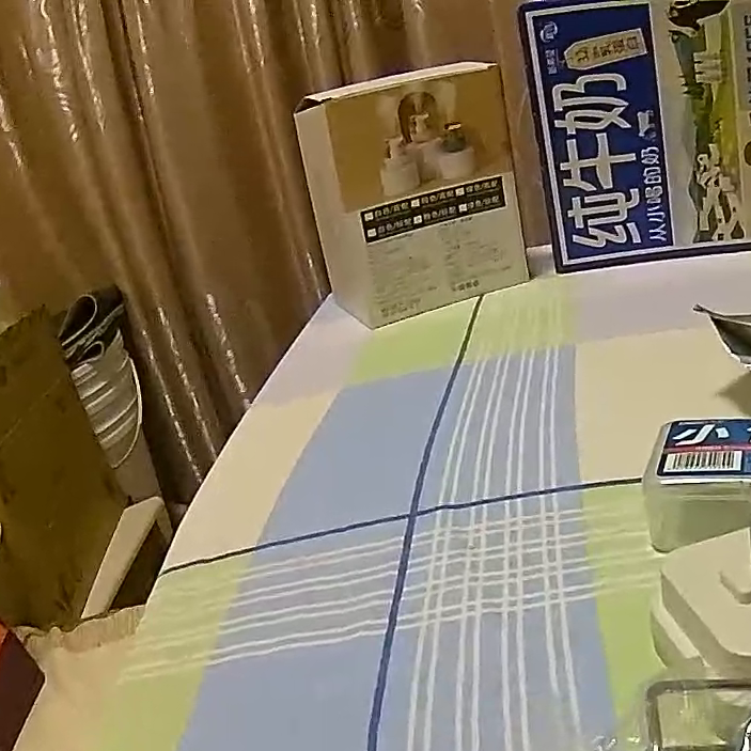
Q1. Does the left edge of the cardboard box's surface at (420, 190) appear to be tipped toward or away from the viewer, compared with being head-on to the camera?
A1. toward

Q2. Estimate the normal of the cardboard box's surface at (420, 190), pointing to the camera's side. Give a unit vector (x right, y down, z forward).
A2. [0.23, 0.25, -0.94]

